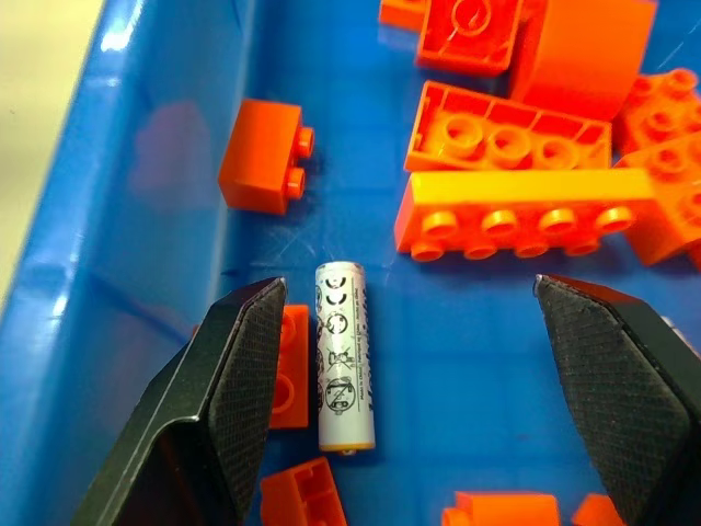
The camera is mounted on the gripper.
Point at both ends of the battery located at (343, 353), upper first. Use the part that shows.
(340, 261) and (346, 453)
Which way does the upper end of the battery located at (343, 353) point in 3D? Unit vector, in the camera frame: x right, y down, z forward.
(-0.03, -0.94, 0.34)
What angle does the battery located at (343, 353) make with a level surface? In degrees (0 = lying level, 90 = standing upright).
3°
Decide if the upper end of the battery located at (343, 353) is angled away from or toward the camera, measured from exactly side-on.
away from the camera
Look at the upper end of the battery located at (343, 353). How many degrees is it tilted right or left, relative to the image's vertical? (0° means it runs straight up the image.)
2° left
